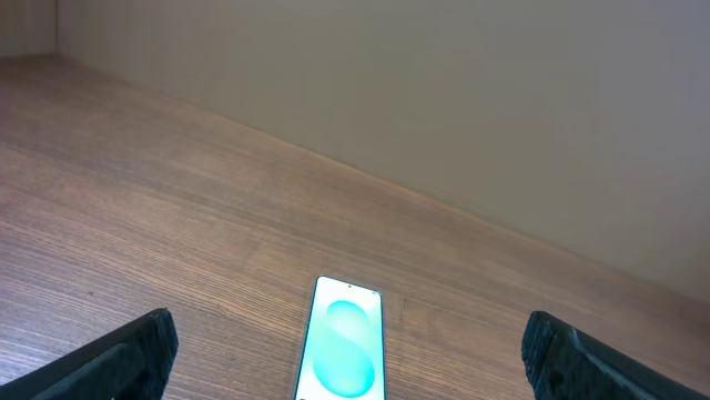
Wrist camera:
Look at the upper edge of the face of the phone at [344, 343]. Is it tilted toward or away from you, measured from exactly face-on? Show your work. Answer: Normal (right, down, forward): [0.33, -0.83, -0.45]
Result: away
